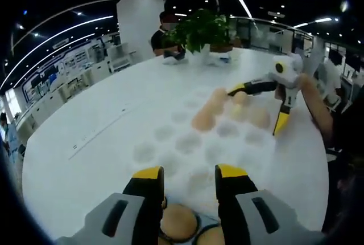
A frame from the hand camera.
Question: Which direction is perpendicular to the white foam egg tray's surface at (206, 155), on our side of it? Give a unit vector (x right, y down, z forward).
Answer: x=-0.10, y=-0.75, z=-0.66

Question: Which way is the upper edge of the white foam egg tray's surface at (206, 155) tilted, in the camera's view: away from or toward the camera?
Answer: Away

